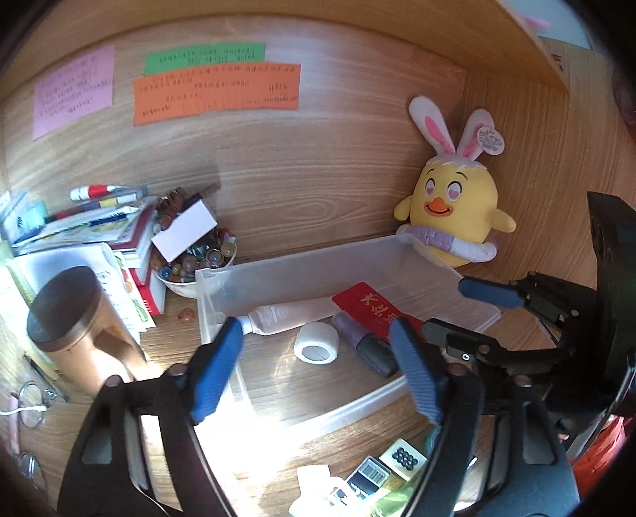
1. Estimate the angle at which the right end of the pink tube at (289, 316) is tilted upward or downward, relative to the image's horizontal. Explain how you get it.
Ends: right (337, 304); left (240, 326)
Result: 13 degrees upward.
